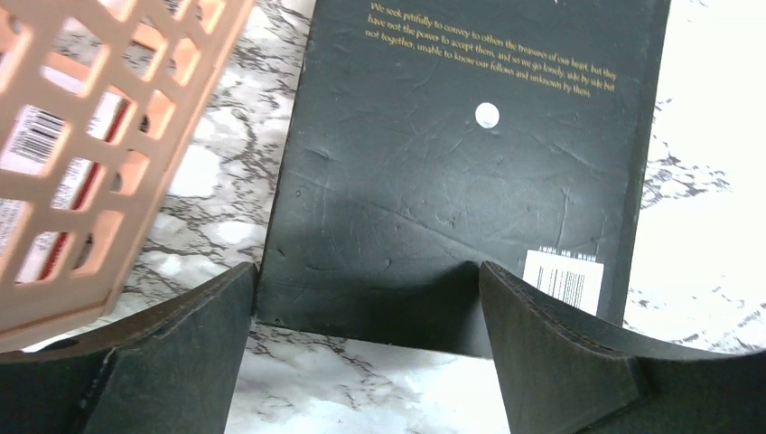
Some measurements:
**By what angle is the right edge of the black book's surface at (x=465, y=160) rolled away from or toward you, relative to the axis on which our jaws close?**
9 deg away

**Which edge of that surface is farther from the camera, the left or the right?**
right

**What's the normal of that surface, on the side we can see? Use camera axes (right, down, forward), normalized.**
(0.15, -0.04, -0.99)

